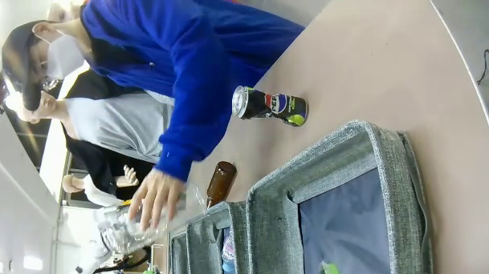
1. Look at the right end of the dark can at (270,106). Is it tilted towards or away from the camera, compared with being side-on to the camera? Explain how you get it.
Ends: right (308,112); left (232,101)
Axis, left to right (right, down, forward): [0.93, 0.08, 0.37]
Result: Away from the camera
